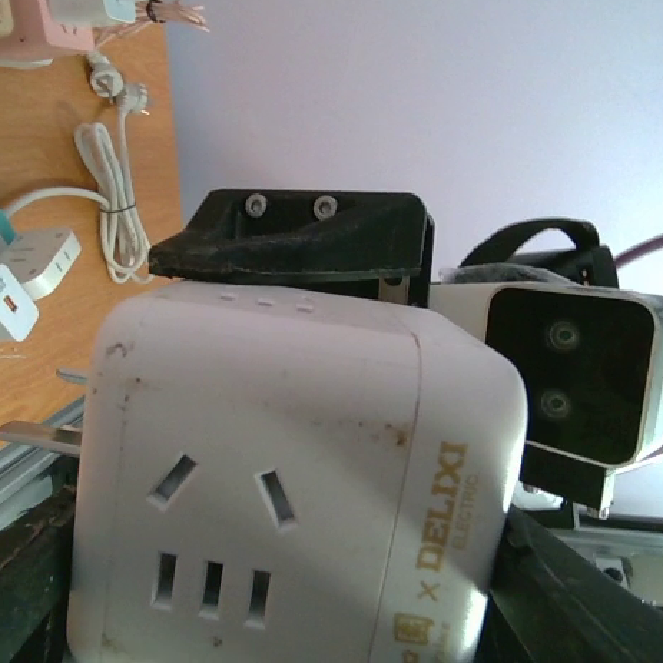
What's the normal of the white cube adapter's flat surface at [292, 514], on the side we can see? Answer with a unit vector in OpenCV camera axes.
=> [0.02, 0.12, -0.99]
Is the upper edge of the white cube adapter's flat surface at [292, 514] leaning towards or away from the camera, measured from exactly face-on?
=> towards the camera
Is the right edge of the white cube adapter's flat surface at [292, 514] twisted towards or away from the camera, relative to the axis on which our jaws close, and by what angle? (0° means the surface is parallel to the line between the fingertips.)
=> 5 degrees towards the camera
